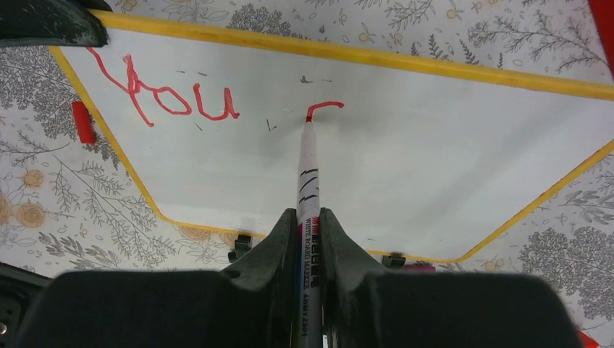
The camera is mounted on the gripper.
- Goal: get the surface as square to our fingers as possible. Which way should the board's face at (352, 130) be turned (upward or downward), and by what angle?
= Turn it up by 5 degrees.
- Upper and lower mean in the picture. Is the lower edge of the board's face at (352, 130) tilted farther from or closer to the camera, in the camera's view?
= Farther.
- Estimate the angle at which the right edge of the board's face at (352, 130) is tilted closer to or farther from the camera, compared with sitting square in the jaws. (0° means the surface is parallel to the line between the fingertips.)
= Closer by 6 degrees.
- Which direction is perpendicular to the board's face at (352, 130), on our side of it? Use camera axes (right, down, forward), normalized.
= [-0.11, 0.81, -0.58]
